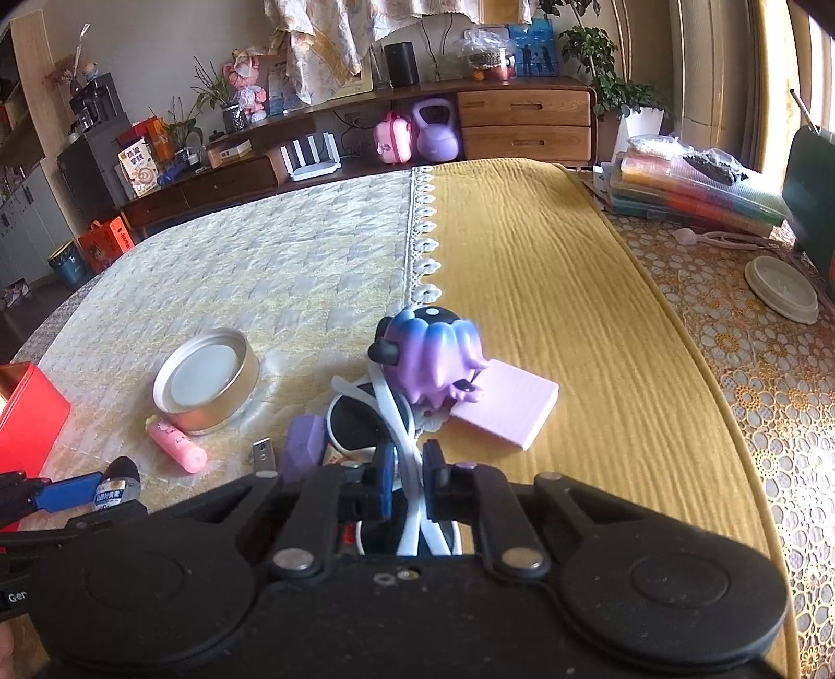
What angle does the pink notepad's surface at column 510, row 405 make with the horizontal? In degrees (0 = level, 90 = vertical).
3°.
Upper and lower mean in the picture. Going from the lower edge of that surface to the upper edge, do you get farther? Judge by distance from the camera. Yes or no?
Yes.
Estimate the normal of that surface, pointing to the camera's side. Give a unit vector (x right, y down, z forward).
[-0.14, -0.69, -0.71]
